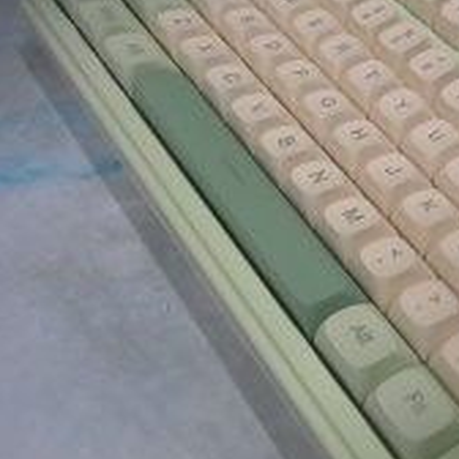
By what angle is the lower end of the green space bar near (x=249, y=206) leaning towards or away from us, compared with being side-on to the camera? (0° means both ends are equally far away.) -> 49° towards us
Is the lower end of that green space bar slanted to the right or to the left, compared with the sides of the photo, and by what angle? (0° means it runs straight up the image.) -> 38° to the right
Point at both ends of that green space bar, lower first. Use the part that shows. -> (x=336, y=319) and (x=144, y=70)
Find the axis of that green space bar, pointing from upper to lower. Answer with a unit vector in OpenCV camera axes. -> x=0.37, y=0.59, z=-0.71
